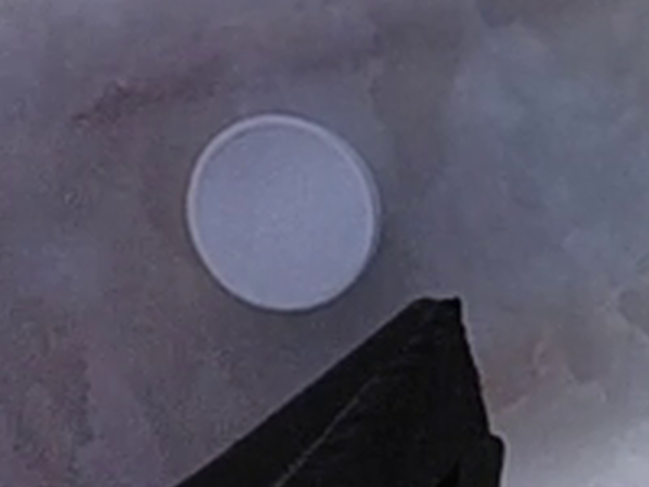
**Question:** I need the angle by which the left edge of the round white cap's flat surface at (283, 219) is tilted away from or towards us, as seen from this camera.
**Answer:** 8° away

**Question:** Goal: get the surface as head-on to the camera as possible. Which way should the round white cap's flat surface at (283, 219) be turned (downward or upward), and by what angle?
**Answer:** turn it 2° down

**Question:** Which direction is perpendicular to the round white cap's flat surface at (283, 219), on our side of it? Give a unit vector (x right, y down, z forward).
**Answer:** (-0.11, -0.02, -0.99)

